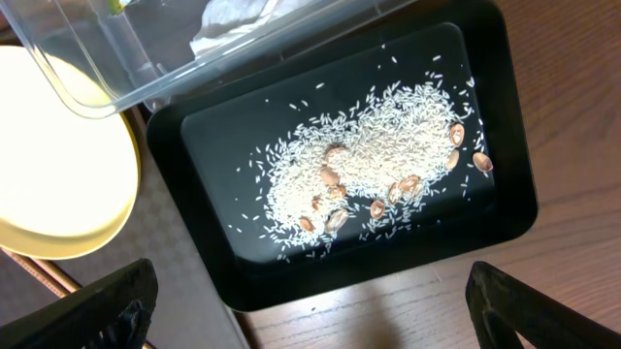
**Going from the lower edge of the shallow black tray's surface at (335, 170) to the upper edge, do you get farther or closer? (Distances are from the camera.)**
Closer

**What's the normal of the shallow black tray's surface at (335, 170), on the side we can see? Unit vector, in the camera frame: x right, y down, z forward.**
x=-0.04, y=0.25, z=-0.97

